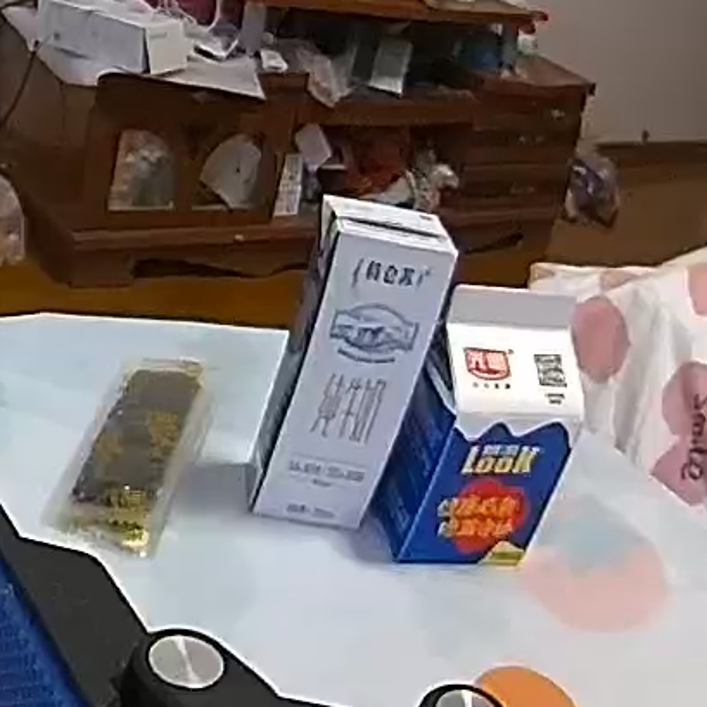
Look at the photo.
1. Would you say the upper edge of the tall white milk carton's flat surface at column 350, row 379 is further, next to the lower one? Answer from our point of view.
No.
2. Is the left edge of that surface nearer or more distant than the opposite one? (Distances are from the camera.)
Nearer.
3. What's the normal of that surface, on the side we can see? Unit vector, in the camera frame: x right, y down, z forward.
x=0.18, y=0.46, z=-0.87
